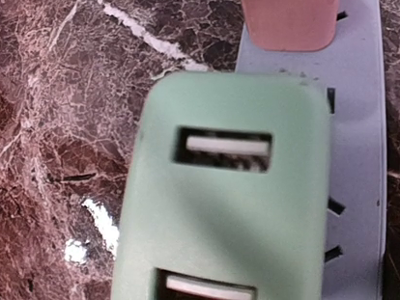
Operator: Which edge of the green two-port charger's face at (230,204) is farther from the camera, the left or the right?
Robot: left
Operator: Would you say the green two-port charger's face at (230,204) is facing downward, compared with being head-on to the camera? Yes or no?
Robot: no
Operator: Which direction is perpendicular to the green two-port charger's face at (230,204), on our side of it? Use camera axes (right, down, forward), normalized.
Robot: x=-0.34, y=-0.30, z=-0.89
